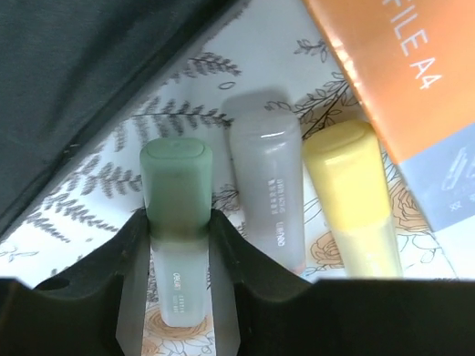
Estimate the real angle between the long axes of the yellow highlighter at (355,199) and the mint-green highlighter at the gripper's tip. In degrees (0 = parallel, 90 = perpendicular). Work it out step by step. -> Ends: upper (334,124); lower (378,280)
Axis, lower to upper (right, down, forward): x=-0.37, y=-0.67, z=-0.65
Other ends: upper (177,138); lower (184,326)
Other axis, lower to upper: x=0.07, y=-0.79, z=-0.61
Result: 26 degrees
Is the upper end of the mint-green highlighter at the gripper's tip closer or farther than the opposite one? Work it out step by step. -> Ends: upper (177,138); lower (184,326)
Axis, lower to upper (right, down, forward): x=0.07, y=-0.79, z=-0.61
Result: closer
